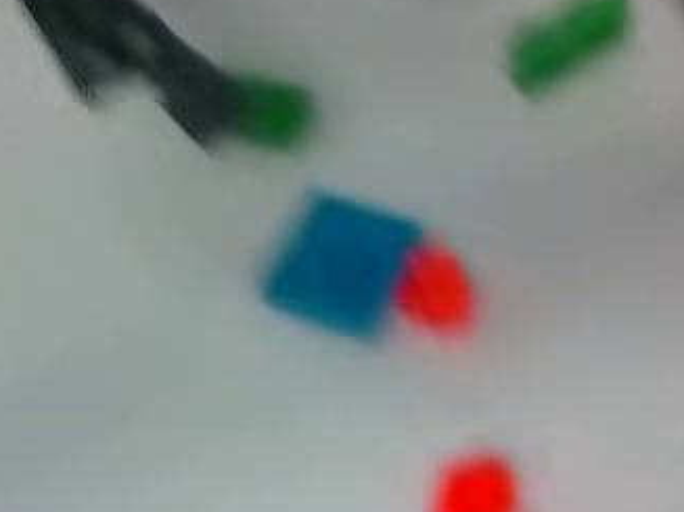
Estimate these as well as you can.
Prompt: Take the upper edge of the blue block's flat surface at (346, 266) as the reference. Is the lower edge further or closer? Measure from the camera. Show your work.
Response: Normal (right, down, forward): [-0.04, -0.54, -0.84]
Result: closer

